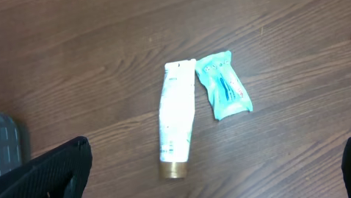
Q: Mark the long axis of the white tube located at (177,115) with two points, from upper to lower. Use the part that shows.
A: (180,58) and (173,177)
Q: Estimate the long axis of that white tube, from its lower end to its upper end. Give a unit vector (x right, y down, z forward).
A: (0.05, -0.97, 0.25)
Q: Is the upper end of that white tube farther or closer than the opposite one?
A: Farther
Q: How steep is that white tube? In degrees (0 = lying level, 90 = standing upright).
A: 6°
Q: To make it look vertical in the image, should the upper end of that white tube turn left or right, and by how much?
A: Turn it left by 3°
